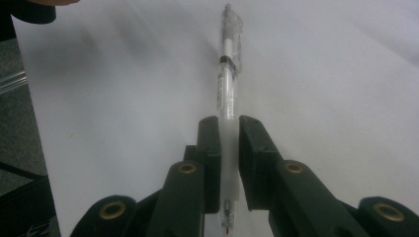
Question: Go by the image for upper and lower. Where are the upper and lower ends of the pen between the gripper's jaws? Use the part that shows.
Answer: (228, 4) and (228, 235)

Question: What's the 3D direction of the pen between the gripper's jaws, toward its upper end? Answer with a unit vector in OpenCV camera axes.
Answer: x=0.04, y=-0.92, z=0.40

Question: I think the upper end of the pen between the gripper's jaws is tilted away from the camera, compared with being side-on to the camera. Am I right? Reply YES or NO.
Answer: YES

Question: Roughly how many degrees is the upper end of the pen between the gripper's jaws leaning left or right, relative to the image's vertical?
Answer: 0 degrees

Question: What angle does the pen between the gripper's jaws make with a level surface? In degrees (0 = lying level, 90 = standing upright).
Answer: 6 degrees

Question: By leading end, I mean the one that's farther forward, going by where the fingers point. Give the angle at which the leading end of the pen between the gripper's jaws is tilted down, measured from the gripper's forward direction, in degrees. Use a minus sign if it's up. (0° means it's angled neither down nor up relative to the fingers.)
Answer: -48

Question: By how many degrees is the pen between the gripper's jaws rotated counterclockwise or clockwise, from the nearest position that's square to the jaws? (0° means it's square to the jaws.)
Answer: 3 degrees clockwise

